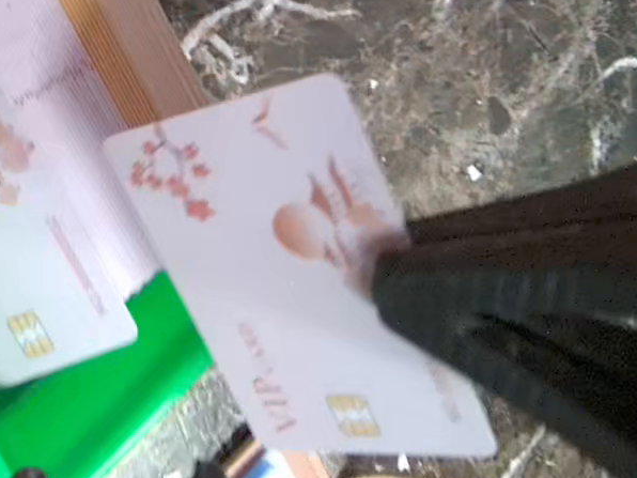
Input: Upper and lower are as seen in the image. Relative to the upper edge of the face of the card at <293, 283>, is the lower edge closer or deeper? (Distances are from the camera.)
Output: deeper
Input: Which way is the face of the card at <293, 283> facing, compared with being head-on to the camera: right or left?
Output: left
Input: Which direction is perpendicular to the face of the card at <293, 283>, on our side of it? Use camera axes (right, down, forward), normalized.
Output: [-0.20, 0.61, -0.77]
